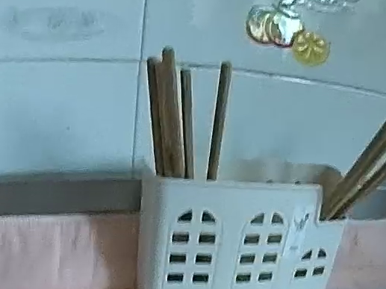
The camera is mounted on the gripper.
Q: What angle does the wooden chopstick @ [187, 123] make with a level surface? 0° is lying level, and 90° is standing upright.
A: 67 deg
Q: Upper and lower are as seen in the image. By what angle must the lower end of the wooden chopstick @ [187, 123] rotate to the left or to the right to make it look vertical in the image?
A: turn it 2 deg to the left
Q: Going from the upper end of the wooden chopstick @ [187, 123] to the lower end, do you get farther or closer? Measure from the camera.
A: farther
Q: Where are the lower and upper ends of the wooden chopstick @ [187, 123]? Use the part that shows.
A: [189, 178] and [185, 68]
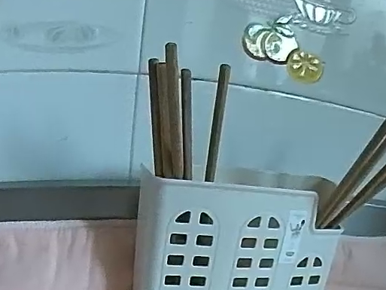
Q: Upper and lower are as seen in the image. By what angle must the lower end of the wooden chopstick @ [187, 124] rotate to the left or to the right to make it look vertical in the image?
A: turn it 1 deg to the left
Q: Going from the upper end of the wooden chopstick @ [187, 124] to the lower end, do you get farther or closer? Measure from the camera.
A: farther
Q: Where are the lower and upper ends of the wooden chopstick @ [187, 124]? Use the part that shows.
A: [187, 179] and [186, 68]
